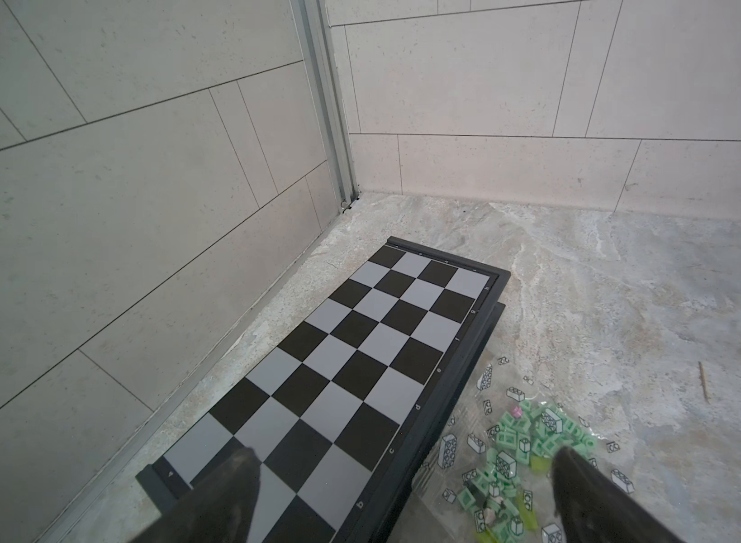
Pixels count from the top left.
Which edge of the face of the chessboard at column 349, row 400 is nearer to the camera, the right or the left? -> Right
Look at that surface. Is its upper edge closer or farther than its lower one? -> Farther
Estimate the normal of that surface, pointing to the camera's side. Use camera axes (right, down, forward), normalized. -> [-0.14, -0.77, -0.62]
